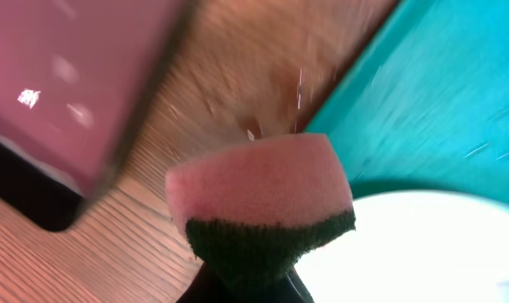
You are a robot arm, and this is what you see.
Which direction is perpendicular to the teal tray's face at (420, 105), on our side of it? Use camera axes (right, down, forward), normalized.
[-0.17, 0.23, -0.96]

